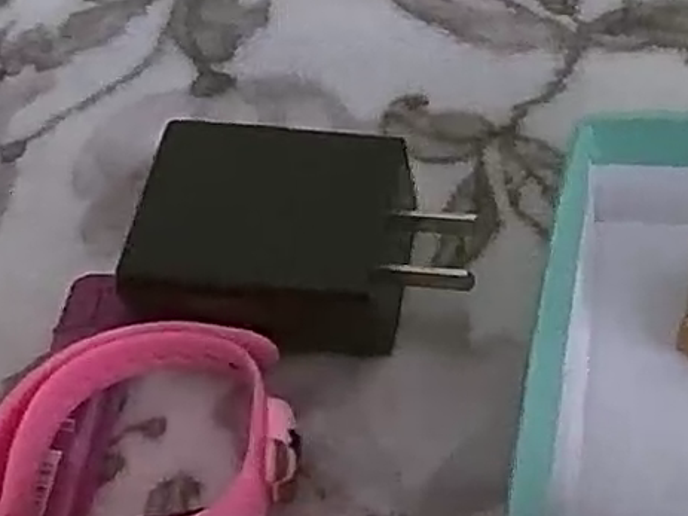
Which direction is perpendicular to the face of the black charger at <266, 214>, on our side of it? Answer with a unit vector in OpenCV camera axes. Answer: [-0.15, -0.48, -0.87]
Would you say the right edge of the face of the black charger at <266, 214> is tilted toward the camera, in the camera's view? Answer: yes
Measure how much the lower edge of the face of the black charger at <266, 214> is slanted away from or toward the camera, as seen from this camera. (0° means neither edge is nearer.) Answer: 32 degrees toward the camera
